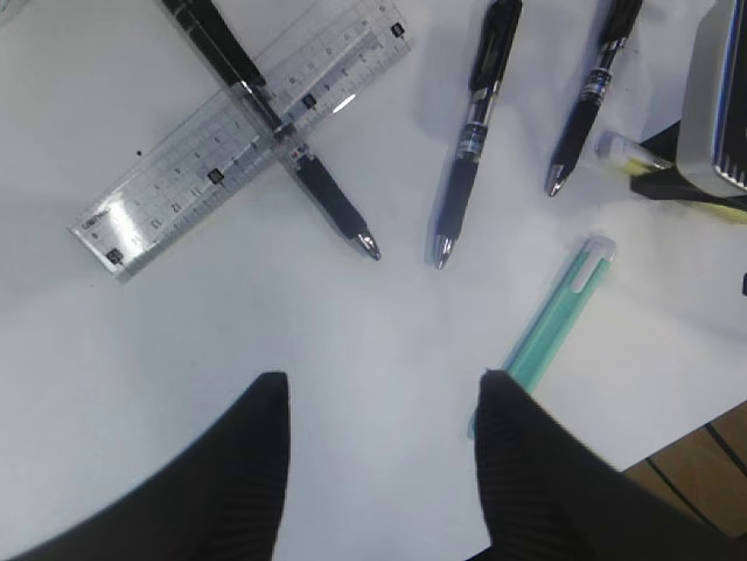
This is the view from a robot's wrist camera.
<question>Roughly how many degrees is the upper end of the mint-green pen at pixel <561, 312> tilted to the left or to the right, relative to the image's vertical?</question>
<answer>To the right by 33°.</answer>
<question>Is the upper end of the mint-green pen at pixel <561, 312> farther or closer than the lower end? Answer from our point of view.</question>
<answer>Farther.</answer>
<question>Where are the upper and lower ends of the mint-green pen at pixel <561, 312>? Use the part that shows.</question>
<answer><608, 238> and <515, 383></answer>
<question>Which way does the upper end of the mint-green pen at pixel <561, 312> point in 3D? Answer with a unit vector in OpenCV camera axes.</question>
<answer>[0.57, -0.81, 0.14]</answer>
